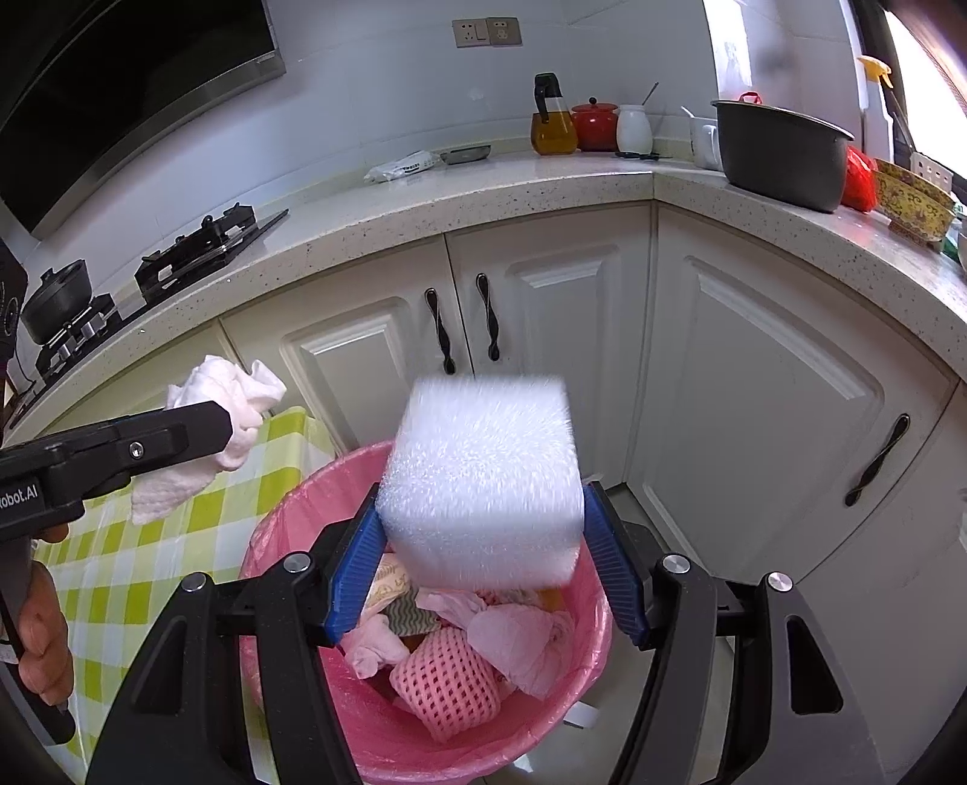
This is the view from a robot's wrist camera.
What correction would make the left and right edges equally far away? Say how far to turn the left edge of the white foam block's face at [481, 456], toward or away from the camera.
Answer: Turn it 9 degrees toward the camera
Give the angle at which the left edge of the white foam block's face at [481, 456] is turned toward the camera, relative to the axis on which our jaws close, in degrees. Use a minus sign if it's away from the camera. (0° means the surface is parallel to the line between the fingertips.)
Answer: -7
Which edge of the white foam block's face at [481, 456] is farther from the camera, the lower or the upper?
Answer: Upper
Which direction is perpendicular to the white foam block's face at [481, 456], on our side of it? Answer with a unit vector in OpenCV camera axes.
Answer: x=-0.12, y=-0.75, z=-0.65
